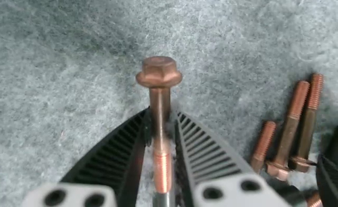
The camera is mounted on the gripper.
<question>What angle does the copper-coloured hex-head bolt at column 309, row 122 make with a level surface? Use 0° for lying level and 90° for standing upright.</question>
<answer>6 deg</answer>
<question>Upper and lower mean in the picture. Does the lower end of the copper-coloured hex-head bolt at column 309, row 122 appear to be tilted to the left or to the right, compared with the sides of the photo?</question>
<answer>Left</answer>
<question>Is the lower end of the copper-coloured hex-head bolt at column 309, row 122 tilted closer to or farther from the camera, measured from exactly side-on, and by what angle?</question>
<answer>Closer by 6 deg</answer>
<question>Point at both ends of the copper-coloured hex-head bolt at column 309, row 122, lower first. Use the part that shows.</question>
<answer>column 299, row 171 and column 319, row 73</answer>
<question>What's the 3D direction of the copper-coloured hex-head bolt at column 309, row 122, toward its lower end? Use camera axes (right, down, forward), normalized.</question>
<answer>x=-0.27, y=0.96, z=-0.04</answer>
